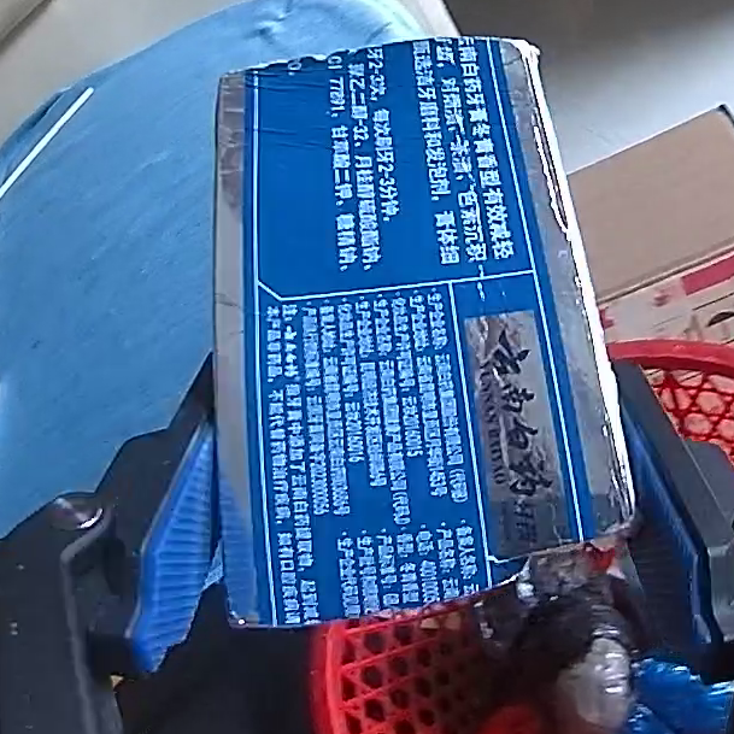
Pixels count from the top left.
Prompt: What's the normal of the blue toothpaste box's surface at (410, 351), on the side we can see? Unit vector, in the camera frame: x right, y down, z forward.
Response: [-0.11, -0.27, -0.96]

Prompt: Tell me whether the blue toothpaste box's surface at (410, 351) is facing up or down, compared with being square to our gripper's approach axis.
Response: up

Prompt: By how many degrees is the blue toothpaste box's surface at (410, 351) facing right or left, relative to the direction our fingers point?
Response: left by 5 degrees

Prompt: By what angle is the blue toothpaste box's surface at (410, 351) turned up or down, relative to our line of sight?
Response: up by 17 degrees

